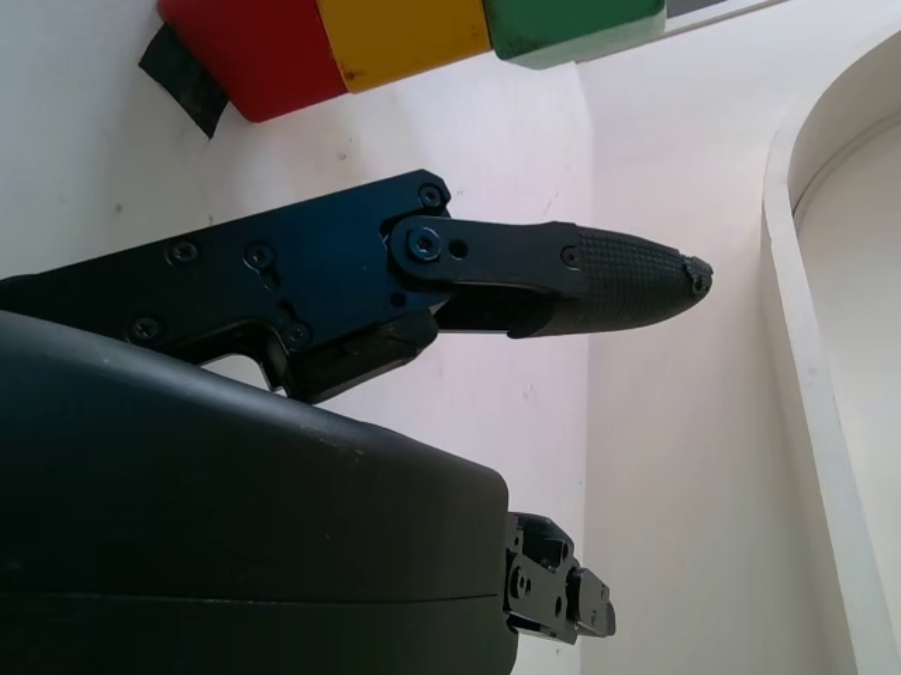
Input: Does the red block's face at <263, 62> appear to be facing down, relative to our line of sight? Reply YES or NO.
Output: YES
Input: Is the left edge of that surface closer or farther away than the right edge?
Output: Farther away
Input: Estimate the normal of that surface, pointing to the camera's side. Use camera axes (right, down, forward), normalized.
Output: x=-0.12, y=0.86, z=-0.50
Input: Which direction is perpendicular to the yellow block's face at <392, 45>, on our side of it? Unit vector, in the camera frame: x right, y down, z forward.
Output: x=-0.13, y=0.83, z=-0.54
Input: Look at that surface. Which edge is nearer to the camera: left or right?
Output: Right
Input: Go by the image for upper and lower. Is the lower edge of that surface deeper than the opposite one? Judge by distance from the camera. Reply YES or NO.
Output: YES
